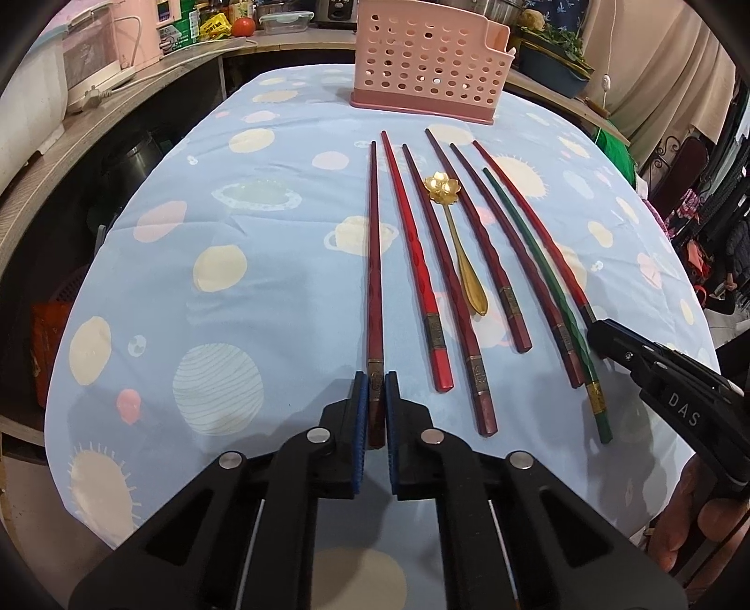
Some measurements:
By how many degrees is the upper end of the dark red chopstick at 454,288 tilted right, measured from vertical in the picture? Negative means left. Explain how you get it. Ends: upper 403,144; lower 490,435
Result: -17
